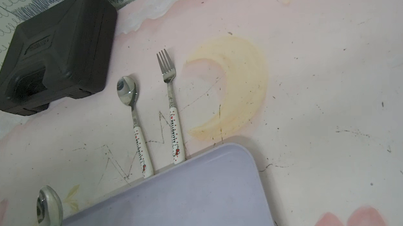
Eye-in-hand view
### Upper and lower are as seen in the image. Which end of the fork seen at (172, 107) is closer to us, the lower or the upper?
The lower end

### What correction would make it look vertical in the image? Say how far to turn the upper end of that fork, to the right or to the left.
Turn it 8° to the right

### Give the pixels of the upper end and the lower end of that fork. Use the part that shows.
(164, 49) and (180, 163)

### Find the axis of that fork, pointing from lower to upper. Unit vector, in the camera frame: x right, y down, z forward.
x=-0.17, y=-0.83, z=0.54

